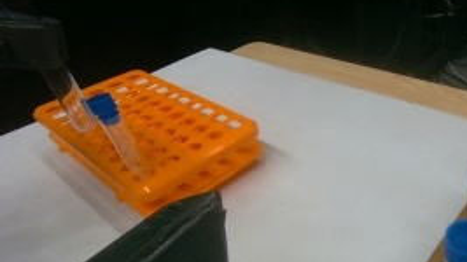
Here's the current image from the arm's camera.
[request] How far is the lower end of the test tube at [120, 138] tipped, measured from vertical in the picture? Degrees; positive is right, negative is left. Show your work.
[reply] Ends: lower [141, 178]; upper [98, 95]
Result: 27
